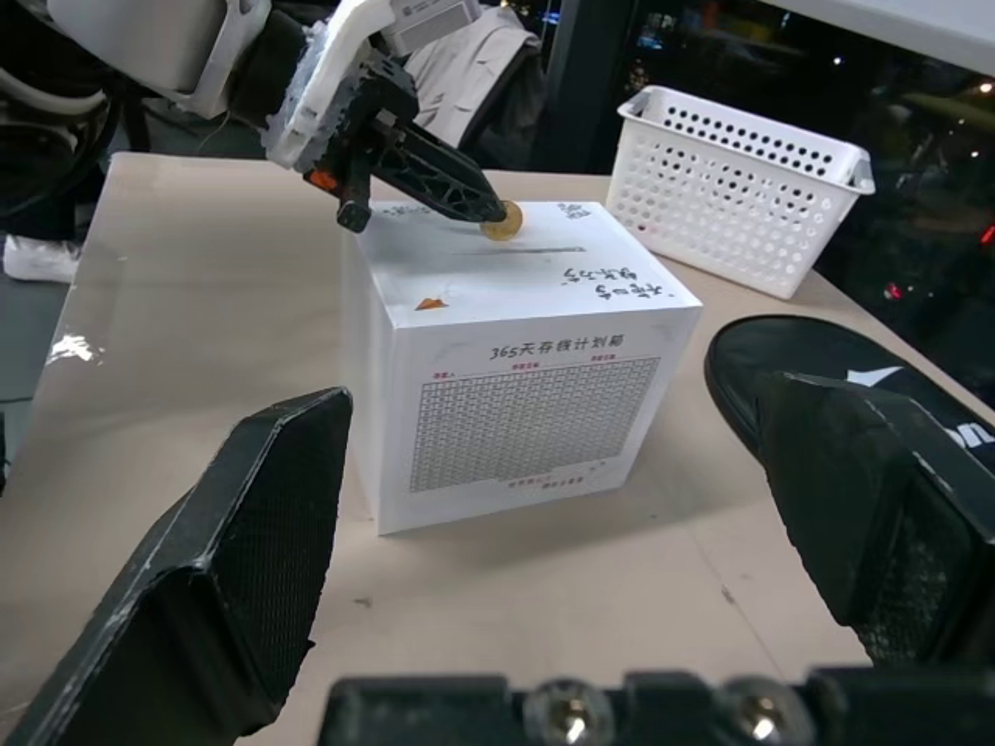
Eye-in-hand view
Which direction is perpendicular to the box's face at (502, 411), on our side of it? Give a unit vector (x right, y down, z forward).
x=0.33, y=0.61, z=-0.72
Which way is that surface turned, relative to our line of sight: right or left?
right
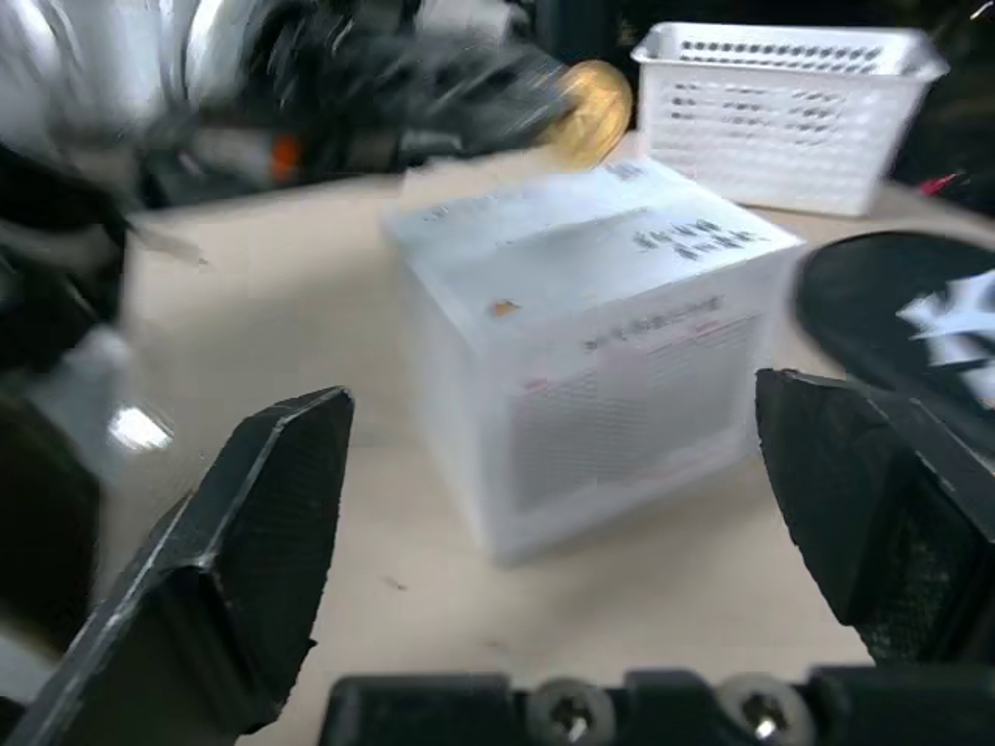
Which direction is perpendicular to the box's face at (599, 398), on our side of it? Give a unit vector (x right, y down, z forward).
x=0.39, y=0.53, z=-0.75
